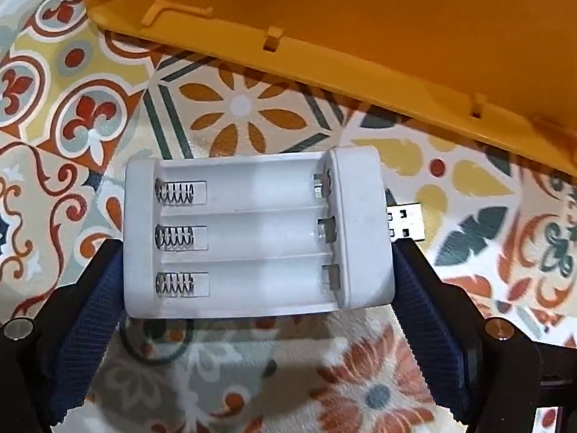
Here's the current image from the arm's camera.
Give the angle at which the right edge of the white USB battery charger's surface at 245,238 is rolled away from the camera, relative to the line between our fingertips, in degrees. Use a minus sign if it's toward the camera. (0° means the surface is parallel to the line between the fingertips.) 0
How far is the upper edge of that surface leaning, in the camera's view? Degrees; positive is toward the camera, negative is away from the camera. -6
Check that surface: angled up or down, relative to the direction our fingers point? Up.
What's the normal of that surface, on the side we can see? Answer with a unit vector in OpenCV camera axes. (0.07, -0.16, -0.98)
